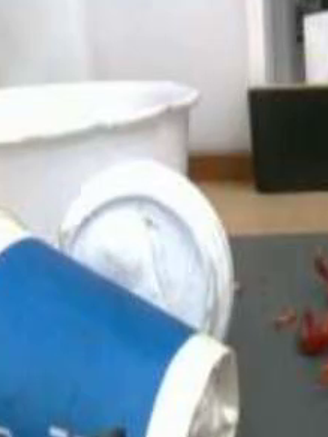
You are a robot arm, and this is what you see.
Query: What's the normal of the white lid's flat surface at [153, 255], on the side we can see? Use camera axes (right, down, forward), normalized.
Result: x=-0.09, y=-0.07, z=-0.99
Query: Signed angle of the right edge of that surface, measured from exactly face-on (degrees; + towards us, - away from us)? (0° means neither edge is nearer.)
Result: 6
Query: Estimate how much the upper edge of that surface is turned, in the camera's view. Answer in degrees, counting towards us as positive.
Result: -2
